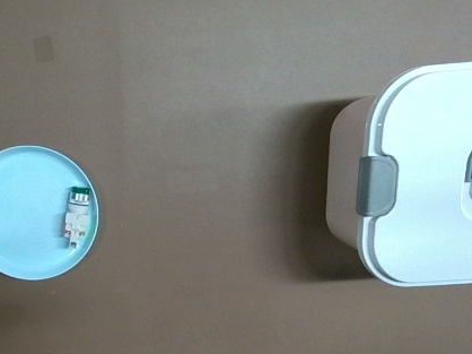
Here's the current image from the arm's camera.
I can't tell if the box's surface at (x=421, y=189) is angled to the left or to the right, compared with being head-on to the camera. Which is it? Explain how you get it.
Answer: Normal (right, down, forward): (0.29, 0.07, -0.96)
Result: To the right.
